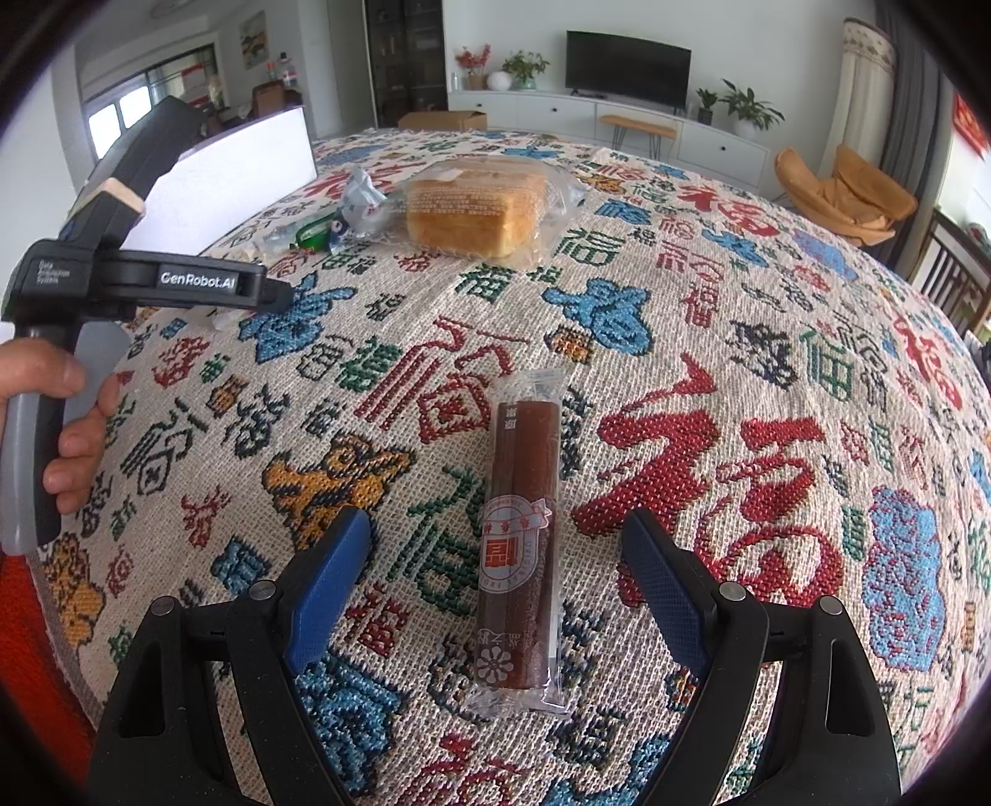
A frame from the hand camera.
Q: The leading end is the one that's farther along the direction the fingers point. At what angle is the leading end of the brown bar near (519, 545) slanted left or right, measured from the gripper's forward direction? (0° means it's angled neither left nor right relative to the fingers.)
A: 7 degrees right
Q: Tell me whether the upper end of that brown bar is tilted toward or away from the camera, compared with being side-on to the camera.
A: away from the camera
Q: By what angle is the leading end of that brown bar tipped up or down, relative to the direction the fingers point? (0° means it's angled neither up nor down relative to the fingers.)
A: 36 degrees up
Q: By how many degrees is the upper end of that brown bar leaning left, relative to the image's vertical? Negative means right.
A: -5
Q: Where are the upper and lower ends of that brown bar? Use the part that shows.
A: (529, 401) and (506, 688)
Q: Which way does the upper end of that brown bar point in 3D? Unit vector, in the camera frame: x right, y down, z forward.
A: (0.10, -0.75, 0.65)
